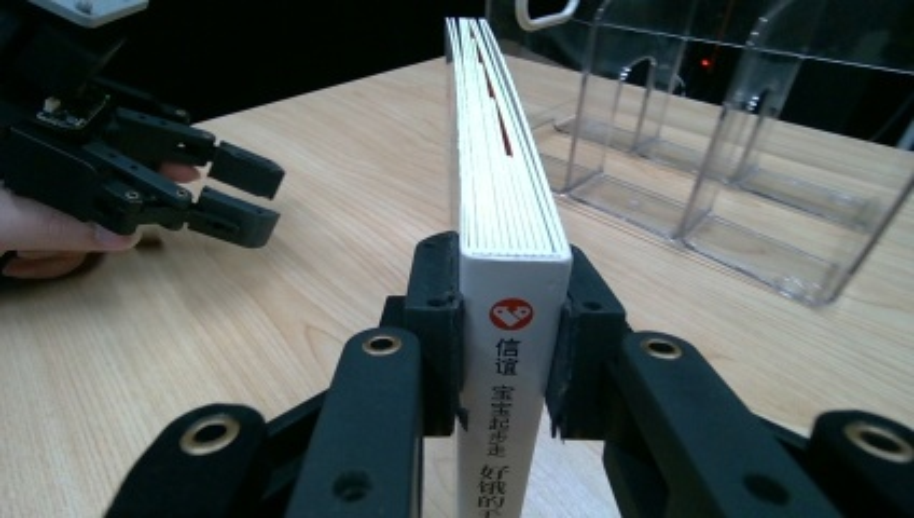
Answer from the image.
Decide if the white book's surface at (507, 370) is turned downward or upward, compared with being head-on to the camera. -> down
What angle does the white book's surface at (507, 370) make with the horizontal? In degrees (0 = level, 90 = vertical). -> 84°
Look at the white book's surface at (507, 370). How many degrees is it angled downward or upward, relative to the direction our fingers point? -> down by 14°
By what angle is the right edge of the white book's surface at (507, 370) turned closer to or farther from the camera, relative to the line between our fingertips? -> farther by 1°
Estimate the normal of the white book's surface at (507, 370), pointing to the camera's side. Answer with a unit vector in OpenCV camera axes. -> [0.02, 0.52, -0.85]
